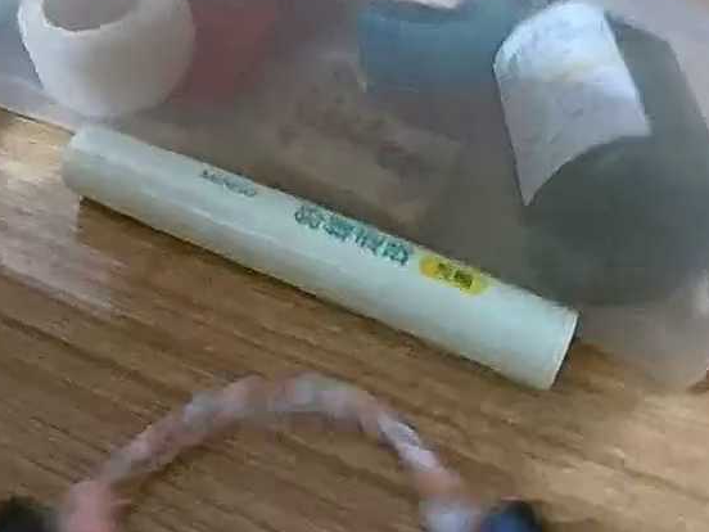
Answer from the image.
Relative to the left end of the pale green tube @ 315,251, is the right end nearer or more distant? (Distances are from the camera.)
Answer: Nearer
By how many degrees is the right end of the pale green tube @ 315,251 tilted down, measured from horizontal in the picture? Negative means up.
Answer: 22
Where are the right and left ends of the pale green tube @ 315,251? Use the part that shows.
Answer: 564,357 and 64,150
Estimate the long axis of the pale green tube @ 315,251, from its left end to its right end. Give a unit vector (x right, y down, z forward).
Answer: x=0.90, y=0.37, z=-0.23
